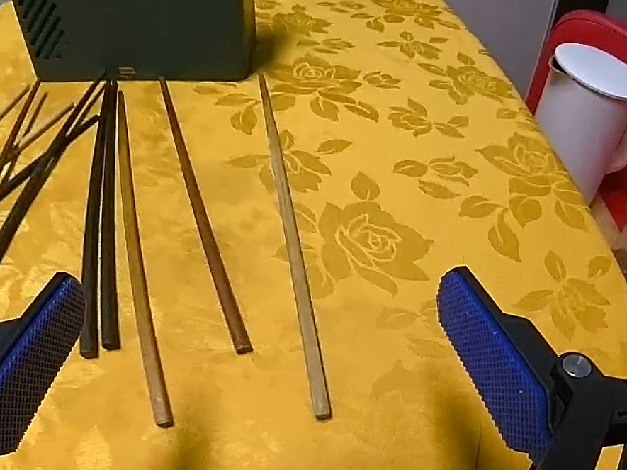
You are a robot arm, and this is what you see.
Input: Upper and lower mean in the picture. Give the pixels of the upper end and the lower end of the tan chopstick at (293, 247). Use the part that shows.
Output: (261, 74) and (324, 418)
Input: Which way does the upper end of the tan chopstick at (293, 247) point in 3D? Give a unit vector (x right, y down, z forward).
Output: (-0.18, -0.77, 0.61)
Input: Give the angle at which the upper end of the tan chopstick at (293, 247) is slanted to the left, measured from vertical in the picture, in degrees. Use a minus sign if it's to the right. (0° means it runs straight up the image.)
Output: 10
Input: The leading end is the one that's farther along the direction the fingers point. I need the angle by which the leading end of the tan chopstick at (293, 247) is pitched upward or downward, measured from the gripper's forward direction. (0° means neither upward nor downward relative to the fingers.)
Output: up by 26 degrees
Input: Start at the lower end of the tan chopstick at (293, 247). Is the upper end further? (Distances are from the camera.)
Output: yes
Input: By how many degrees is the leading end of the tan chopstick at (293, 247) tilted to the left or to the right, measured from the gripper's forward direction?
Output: left by 6 degrees
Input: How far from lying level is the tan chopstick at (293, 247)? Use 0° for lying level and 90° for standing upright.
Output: 0 degrees
